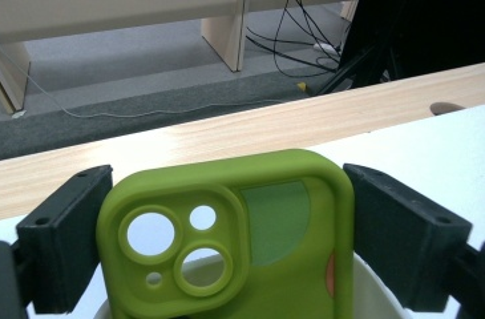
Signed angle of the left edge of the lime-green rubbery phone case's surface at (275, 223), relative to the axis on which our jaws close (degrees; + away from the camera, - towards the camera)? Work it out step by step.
Normal (right, down, forward): (0.24, 0.18, -0.96)
Line between the fingertips: (0.99, 0.00, 0.14)
Result: -6

